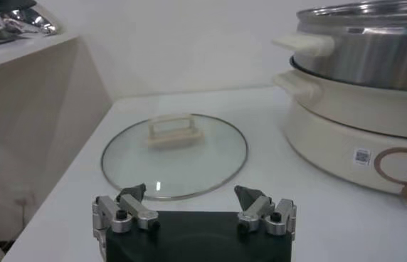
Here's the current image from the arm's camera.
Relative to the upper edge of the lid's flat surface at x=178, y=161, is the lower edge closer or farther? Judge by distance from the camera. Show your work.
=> Normal (right, down, forward): (-0.04, -0.86, -0.51)
Result: Closer.
